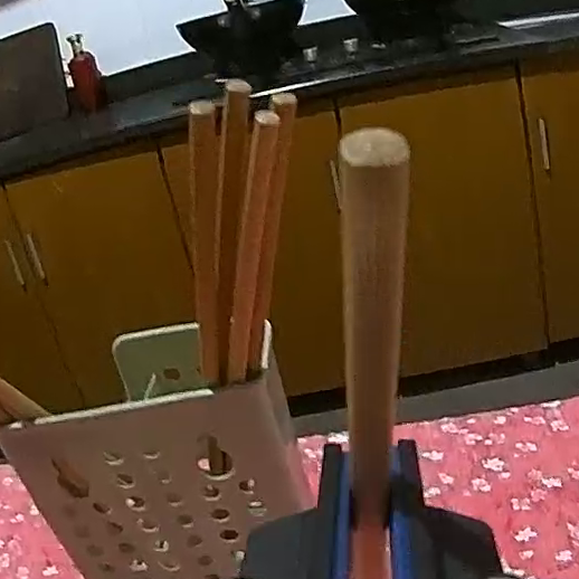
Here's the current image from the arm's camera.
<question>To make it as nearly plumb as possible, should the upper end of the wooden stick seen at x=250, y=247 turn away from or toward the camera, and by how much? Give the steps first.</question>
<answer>Ends: upper x=268, y=111; lower x=236, y=383
Axis, lower to upper (right, down, forward): (0.12, -0.70, -0.70)
Up: (-0.22, -0.90, -0.38)
Result: Turn it away from the camera by 26°</answer>
